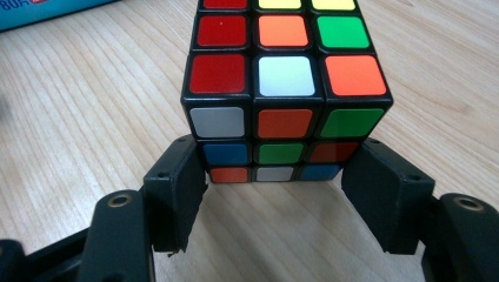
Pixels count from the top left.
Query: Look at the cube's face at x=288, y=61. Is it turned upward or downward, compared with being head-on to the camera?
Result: up
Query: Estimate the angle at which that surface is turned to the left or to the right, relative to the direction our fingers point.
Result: right by 1°
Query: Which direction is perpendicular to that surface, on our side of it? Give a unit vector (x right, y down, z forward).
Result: (0.02, -0.44, -0.90)
